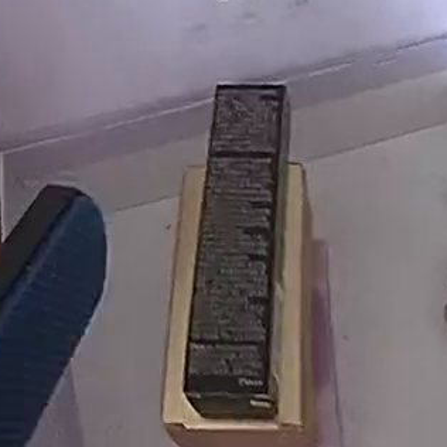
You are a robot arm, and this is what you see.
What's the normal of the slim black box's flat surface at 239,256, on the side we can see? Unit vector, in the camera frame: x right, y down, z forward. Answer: (-0.14, -0.50, -0.85)
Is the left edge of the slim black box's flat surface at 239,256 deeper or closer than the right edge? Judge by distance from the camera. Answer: deeper
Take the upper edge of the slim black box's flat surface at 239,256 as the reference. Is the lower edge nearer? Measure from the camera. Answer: yes
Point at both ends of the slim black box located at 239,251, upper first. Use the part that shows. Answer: 253,82 and 229,419
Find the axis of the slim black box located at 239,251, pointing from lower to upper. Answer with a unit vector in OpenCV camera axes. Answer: (0.09, -0.87, 0.49)
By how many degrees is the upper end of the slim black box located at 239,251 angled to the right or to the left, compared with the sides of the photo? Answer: right by 4 degrees
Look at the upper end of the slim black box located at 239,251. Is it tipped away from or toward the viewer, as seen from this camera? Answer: away
